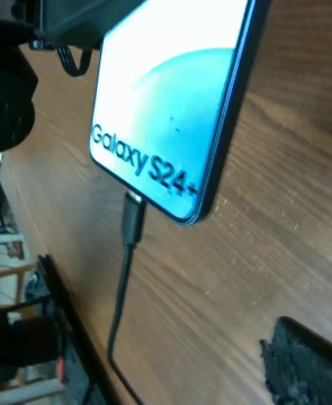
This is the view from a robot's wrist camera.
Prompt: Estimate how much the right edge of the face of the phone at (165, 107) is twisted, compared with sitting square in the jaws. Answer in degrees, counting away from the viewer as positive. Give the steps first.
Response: Normal (right, down, forward): x=-0.72, y=0.11, z=-0.69
Line between the fingertips: x=1.00, y=0.01, z=0.10
Result: -51

